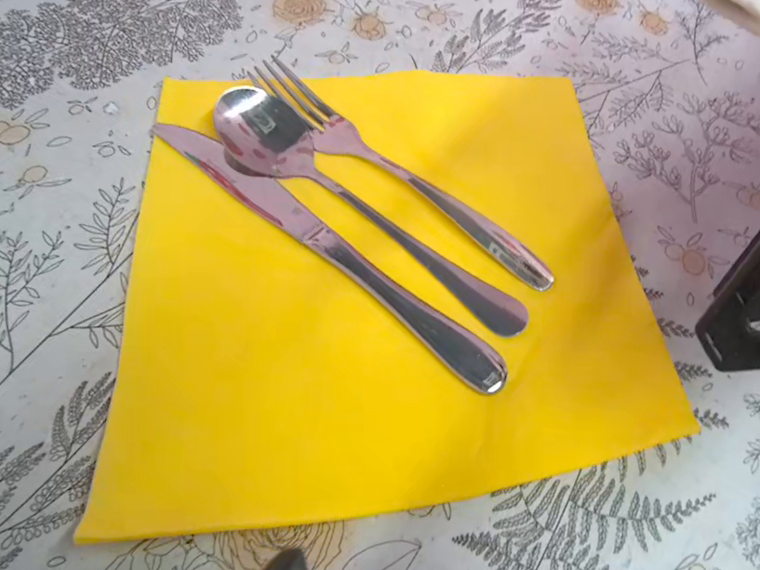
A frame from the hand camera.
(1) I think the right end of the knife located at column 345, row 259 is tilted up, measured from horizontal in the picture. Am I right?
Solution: no
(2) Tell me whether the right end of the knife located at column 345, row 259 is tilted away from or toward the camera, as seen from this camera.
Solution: toward
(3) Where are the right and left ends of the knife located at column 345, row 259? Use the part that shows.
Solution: column 505, row 382 and column 161, row 118
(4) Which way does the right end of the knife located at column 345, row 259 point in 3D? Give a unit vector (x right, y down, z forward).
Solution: x=0.75, y=0.56, z=-0.36
